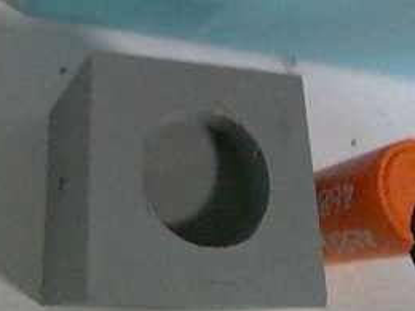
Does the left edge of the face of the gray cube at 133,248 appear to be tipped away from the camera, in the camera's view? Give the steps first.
Normal (right, down, forward): x=0.41, y=-0.26, z=-0.87
Result: nope
